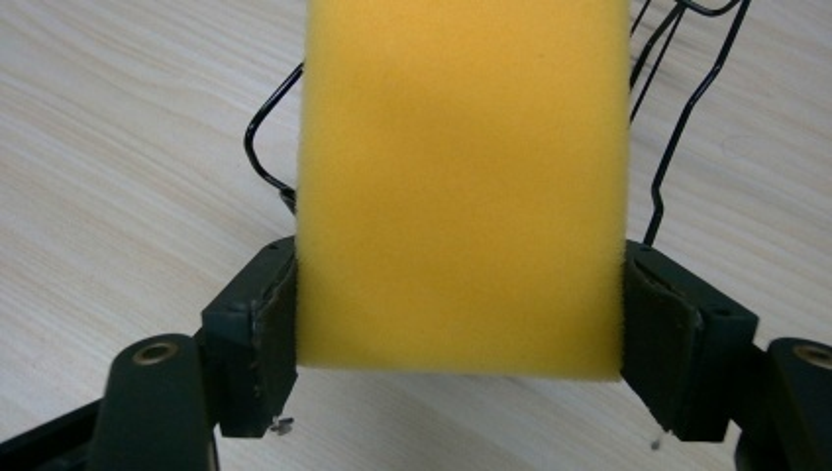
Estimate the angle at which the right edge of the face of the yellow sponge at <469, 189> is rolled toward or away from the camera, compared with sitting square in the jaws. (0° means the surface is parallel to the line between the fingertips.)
2 degrees toward the camera

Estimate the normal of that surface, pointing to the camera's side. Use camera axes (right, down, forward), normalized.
(-0.02, 0.00, -1.00)

